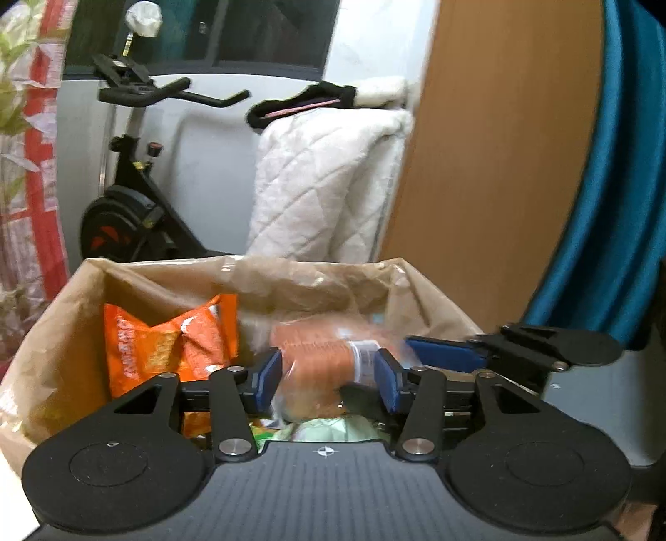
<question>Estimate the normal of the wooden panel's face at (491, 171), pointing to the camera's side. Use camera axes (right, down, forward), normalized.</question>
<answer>x=-0.10, y=0.42, z=-0.90</answer>
